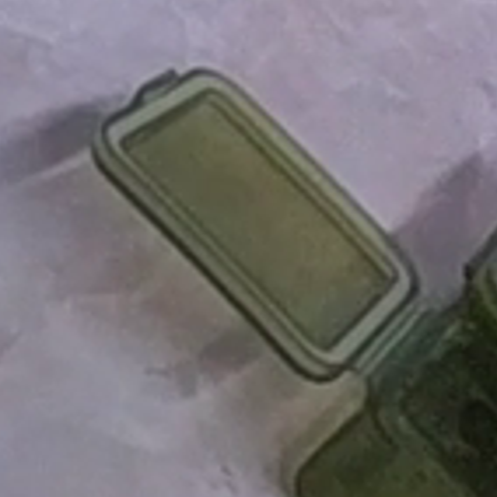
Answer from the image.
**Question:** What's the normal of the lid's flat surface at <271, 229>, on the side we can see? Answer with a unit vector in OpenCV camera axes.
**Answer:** x=0.50, y=-0.56, z=-0.66

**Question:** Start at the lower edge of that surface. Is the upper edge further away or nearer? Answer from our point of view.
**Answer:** Further away.

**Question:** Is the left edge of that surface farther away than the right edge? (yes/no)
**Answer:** No.

